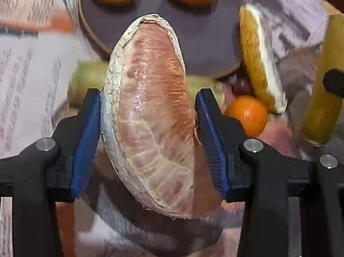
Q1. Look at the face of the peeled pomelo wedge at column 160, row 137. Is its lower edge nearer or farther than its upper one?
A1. Nearer

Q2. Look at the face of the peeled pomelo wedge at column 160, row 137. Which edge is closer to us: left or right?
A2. Left

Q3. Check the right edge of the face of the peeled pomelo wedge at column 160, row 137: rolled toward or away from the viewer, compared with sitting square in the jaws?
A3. Away

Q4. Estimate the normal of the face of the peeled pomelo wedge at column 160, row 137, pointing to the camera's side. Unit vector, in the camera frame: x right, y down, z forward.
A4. (0.23, -0.21, -0.95)

